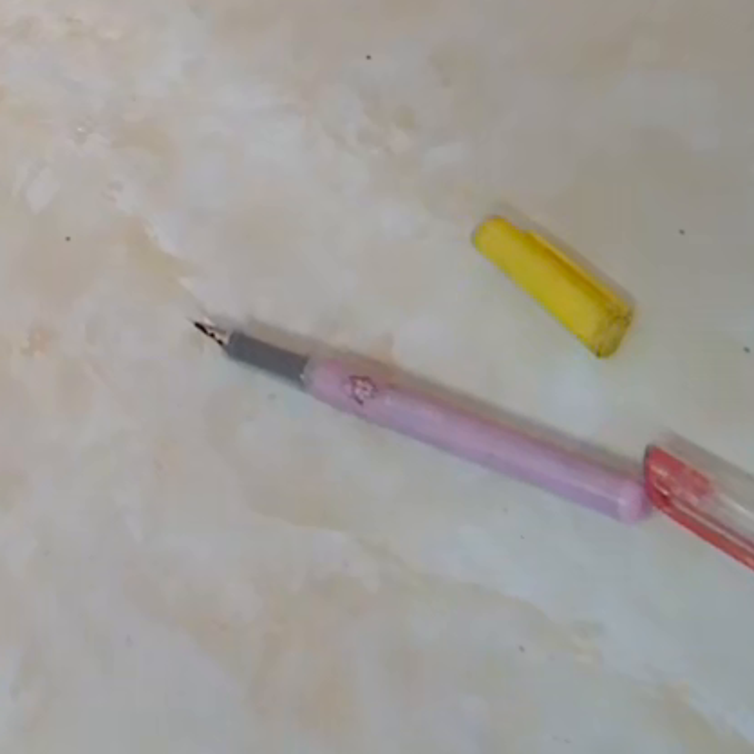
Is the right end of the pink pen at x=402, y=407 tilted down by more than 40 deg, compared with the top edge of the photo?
No.
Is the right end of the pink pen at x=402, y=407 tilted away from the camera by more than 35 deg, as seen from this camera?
No.
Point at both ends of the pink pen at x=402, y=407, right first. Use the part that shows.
x=649, y=504 and x=195, y=327
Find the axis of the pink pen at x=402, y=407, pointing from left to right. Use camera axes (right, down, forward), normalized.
(0.86, 0.27, -0.43)
